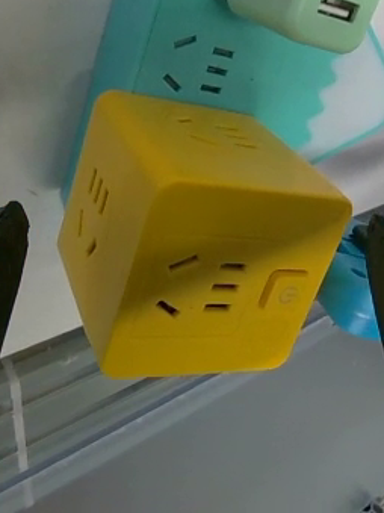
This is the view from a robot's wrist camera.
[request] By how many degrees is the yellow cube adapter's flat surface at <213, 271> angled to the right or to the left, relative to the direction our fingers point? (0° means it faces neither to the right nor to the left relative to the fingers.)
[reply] to the right by 24°
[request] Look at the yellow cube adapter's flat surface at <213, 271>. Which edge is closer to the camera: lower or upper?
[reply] the upper edge
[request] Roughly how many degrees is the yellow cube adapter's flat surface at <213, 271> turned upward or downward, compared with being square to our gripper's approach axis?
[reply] upward by 24°
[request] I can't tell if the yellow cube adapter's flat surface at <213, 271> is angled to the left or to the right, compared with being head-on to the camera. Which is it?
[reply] to the right
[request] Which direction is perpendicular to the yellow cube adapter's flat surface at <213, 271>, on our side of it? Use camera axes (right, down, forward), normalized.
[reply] x=0.33, y=0.56, z=-0.76
